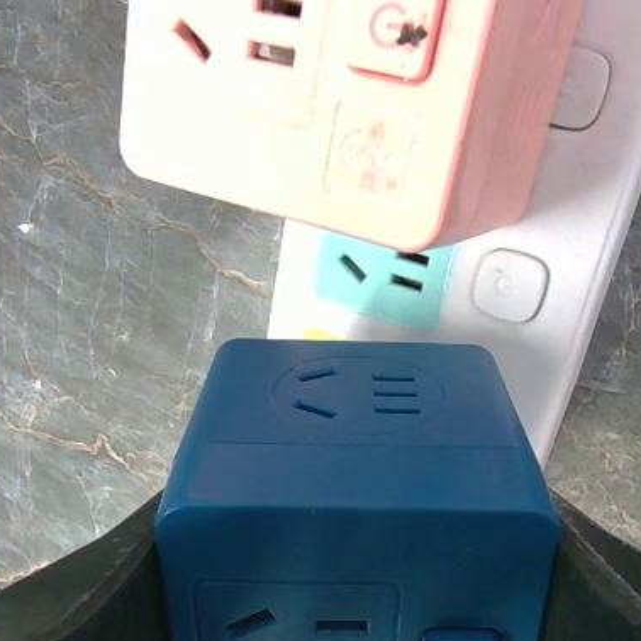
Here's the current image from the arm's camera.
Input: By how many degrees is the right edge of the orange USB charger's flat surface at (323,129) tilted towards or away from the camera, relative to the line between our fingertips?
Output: 22 degrees towards the camera
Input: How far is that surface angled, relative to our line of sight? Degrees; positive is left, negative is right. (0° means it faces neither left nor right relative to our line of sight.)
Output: 26
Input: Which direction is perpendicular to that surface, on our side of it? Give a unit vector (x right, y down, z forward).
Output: [-0.44, 0.19, -0.88]
